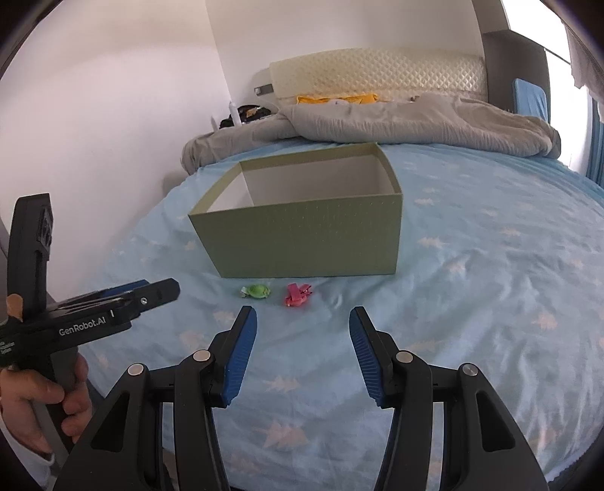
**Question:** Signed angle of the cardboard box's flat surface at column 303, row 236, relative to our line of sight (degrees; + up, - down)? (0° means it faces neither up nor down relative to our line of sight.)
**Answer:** -38

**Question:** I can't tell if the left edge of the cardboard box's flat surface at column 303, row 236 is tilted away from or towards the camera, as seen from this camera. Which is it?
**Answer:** Away from the camera.

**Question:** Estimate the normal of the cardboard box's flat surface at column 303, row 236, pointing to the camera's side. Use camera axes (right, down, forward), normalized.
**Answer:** [-0.16, 0.64, -0.75]

